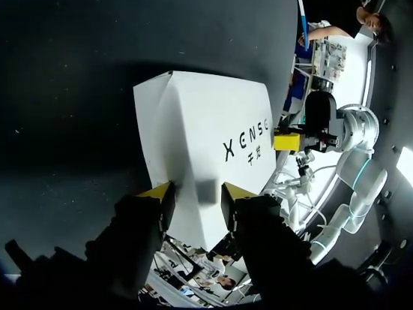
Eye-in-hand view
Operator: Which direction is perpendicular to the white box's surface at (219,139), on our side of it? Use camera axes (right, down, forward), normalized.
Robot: x=0.77, y=0.07, z=-0.63
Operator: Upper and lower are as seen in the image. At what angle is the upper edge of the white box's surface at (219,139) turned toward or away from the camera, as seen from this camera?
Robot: 0°
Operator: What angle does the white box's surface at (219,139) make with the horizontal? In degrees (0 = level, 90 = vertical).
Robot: 22°
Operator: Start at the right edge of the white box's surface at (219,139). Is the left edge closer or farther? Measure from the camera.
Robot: Closer
